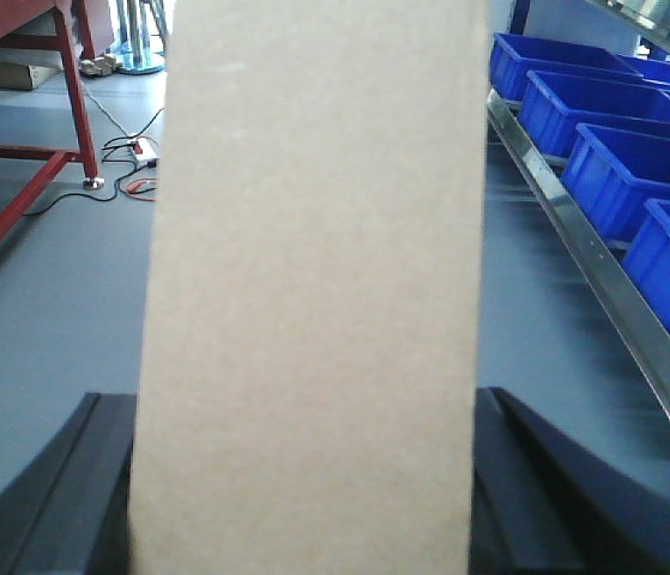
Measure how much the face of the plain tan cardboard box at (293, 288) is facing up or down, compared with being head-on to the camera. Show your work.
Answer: Normal (right, down, forward): [0.07, -0.06, -1.00]
Result: 3° up
